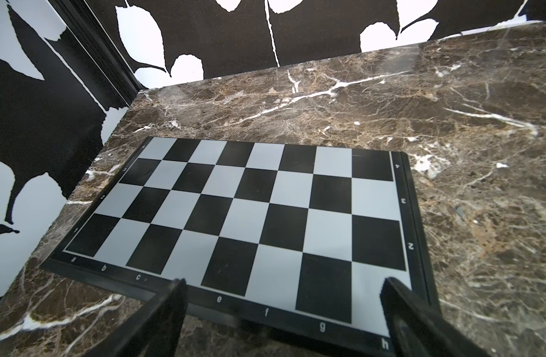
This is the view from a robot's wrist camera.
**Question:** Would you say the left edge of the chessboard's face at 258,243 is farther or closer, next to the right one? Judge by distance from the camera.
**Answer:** Farther

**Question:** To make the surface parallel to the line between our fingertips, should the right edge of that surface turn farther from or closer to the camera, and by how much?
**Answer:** Turn it 7 deg farther from the camera

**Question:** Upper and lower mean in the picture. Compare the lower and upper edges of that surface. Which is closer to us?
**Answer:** Lower

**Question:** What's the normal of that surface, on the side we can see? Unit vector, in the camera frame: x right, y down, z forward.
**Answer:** [-0.16, -0.61, -0.78]

